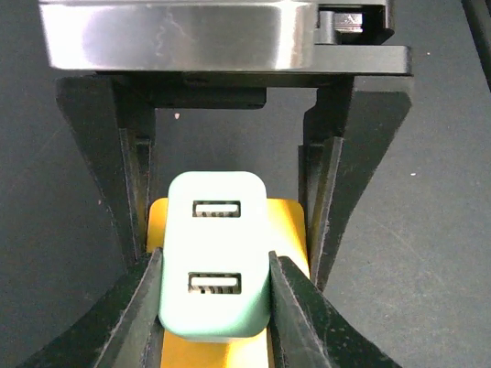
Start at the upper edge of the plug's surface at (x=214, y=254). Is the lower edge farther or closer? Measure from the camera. Closer.
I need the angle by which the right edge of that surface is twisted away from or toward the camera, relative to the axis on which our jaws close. Toward the camera by 2°.
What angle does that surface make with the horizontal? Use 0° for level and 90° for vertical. 2°.
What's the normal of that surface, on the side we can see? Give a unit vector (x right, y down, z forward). [0.04, -0.41, -0.91]
